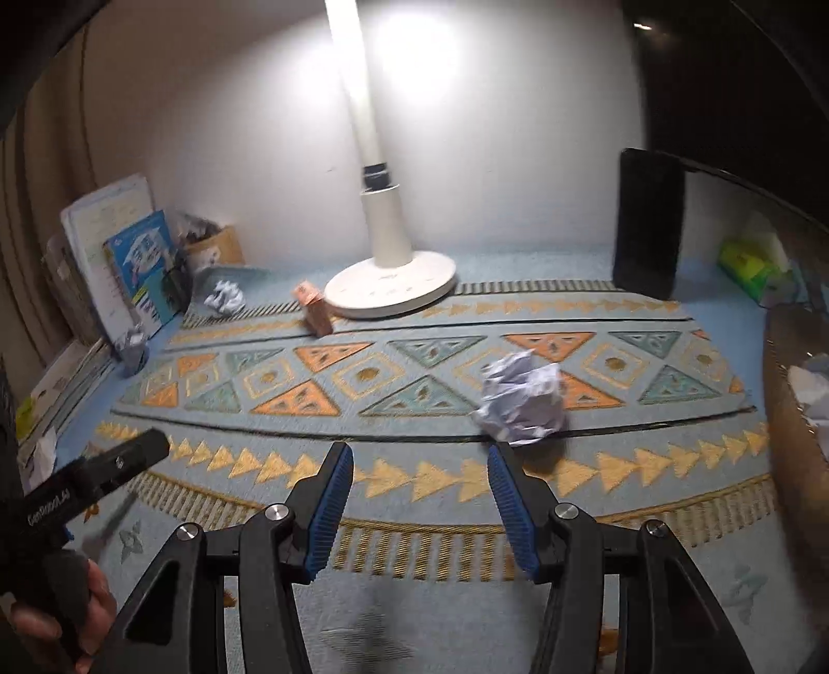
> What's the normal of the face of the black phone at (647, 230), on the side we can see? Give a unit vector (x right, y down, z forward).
(-0.60, 0.44, -0.67)
